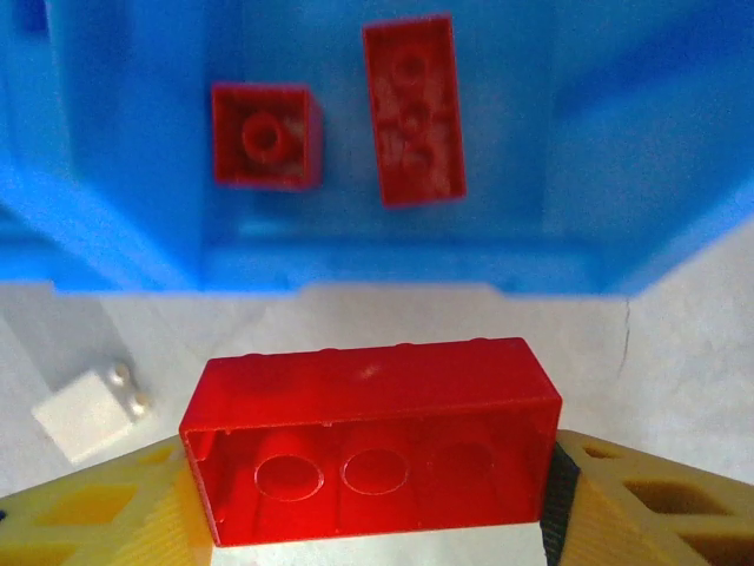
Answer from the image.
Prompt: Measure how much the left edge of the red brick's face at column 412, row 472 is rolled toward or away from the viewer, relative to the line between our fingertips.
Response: 3 degrees toward the viewer

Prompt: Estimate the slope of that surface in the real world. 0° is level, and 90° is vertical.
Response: 9 degrees

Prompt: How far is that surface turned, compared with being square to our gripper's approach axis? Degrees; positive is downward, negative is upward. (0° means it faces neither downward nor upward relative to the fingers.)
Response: -6

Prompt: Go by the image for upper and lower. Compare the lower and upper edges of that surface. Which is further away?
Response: the lower edge

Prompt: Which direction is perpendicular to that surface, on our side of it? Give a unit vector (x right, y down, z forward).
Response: [0.05, 0.34, -0.94]

